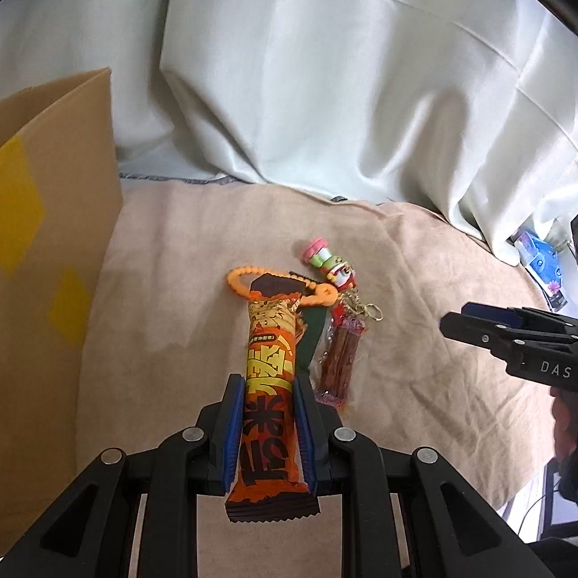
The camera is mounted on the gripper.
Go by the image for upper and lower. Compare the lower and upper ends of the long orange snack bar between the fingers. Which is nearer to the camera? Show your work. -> Ends: upper [271, 274]; lower [268, 523]
Axis, lower to upper (right, down, forward): x=-0.04, y=-0.67, z=0.74
Result: The lower end.
